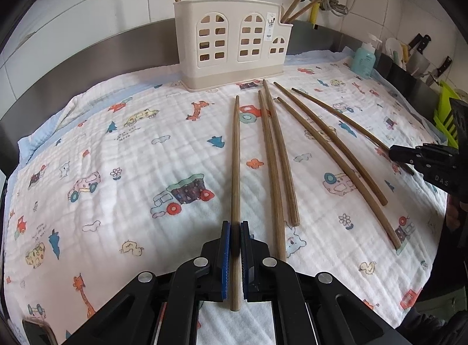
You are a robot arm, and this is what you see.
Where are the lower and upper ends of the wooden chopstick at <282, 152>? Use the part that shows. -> <295, 226> and <263, 79>
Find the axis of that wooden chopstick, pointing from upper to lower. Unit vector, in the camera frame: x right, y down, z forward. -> [-0.01, 0.80, -0.59]
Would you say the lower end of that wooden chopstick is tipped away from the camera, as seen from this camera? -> No
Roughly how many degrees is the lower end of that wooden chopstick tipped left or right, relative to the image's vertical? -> Right by 12°
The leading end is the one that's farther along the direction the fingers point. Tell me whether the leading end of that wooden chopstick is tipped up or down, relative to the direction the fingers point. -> Up
